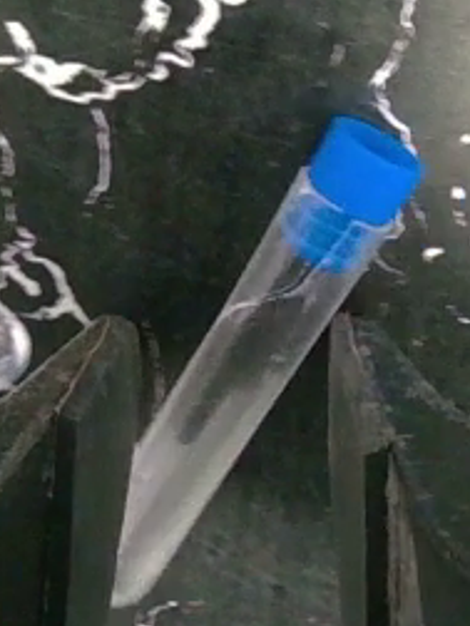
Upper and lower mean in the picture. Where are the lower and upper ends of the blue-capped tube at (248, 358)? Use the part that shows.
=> (104, 598) and (384, 132)
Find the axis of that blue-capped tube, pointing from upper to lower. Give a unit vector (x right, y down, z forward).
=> x=-0.43, y=0.74, z=0.51
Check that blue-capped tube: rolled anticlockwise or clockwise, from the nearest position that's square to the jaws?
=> Clockwise
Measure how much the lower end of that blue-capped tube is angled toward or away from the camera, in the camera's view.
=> 35 degrees away
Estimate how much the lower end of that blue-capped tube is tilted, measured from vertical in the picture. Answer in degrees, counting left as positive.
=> 31
